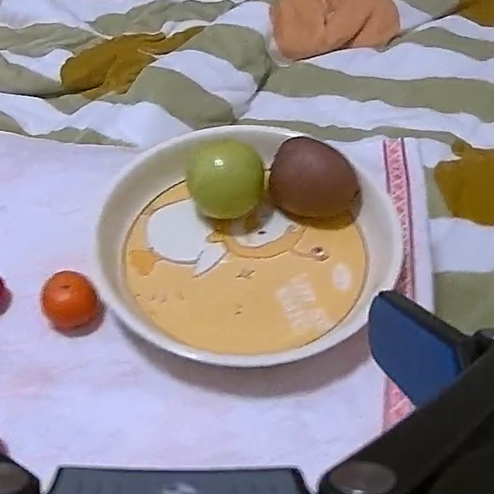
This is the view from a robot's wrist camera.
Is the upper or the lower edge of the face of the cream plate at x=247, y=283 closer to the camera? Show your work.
Normal (right, down, forward): x=0.01, y=-0.65, z=-0.76
Result: The lower edge.

